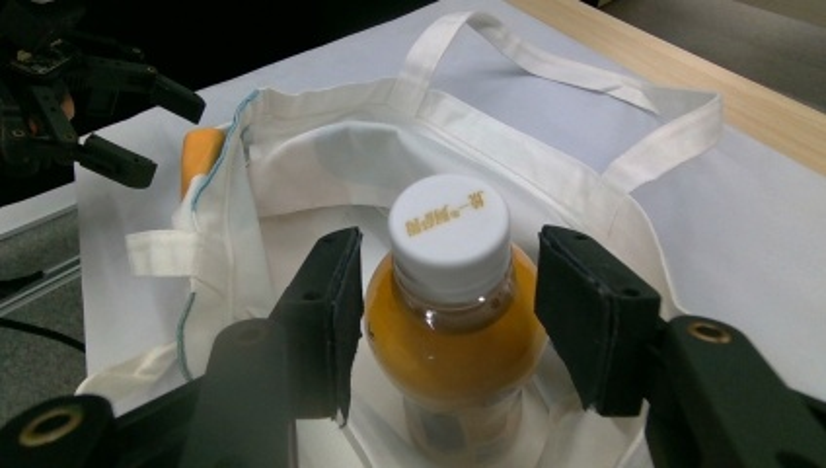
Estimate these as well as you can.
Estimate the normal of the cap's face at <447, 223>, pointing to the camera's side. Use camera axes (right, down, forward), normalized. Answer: [-0.12, -0.58, -0.80]
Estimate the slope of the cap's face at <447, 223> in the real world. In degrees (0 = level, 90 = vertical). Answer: 1 deg
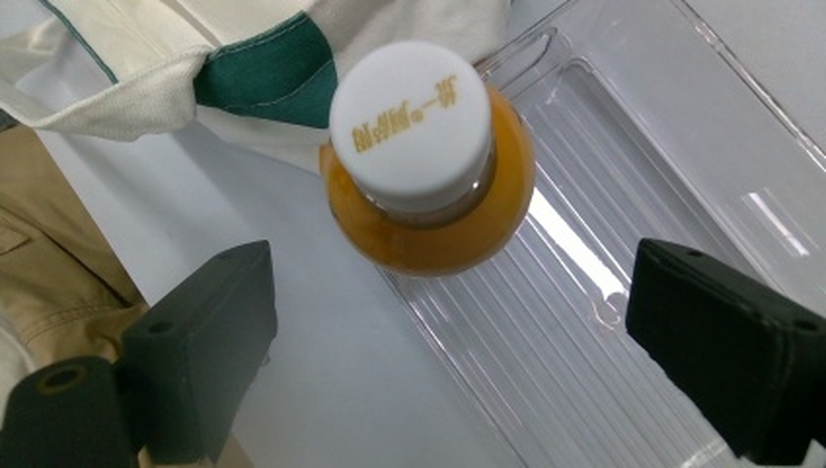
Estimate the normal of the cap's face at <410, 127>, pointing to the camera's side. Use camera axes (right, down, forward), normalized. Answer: [-0.13, -0.07, -0.99]
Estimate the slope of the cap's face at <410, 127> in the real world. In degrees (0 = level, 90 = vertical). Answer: 1 deg
